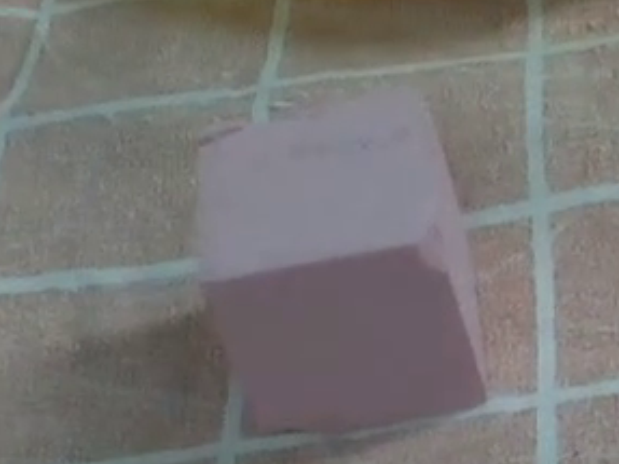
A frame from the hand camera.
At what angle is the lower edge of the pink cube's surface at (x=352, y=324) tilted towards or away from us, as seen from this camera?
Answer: Away by 45 deg
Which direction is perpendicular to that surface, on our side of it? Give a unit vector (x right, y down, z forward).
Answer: [-0.01, 0.68, -0.73]
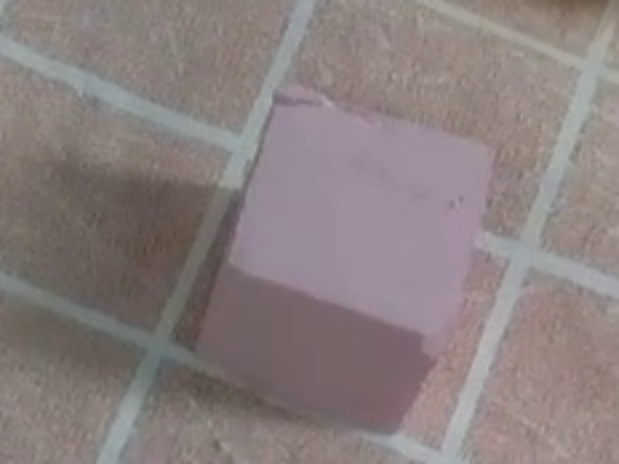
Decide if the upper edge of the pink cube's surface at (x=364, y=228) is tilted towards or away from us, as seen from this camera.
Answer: Away
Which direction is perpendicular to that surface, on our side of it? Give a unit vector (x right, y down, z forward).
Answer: [0.20, -0.49, -0.85]
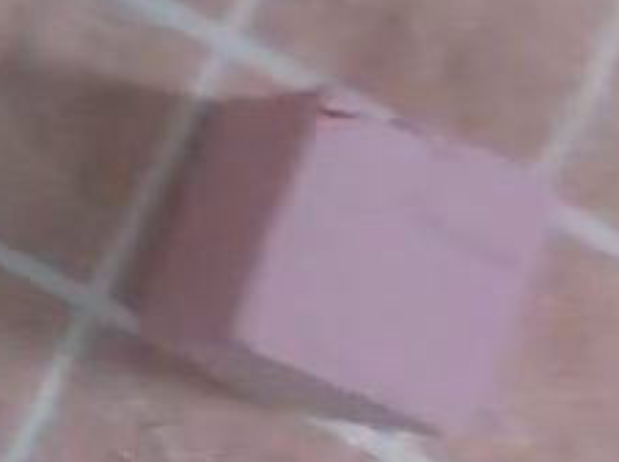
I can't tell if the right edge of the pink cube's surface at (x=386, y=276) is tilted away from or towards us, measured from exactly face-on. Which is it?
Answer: Away
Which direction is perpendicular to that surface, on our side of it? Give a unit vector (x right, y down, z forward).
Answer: [0.42, 0.00, -0.91]
